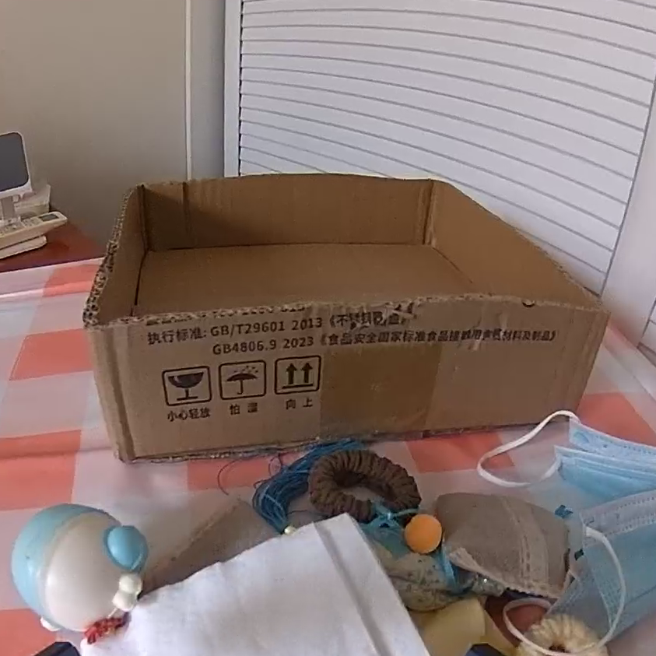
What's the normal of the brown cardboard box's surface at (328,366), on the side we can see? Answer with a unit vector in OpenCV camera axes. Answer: (0.23, 0.49, -0.84)
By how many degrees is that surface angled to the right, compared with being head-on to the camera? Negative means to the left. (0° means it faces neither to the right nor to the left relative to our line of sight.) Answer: 16
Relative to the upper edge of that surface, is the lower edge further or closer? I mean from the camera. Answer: further
